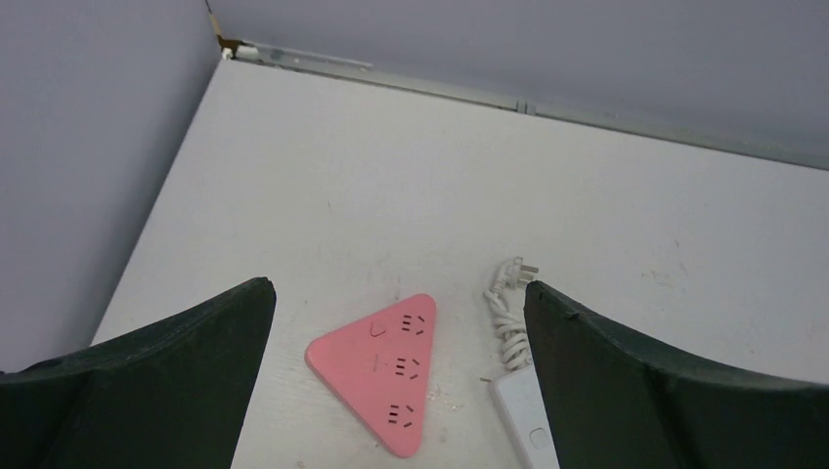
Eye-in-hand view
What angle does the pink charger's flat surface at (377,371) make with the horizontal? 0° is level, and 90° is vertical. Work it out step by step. Normal (right, down, forward): [0.24, -0.38, -0.89]
Up: [0.09, -0.41, -0.91]
Result: 9°
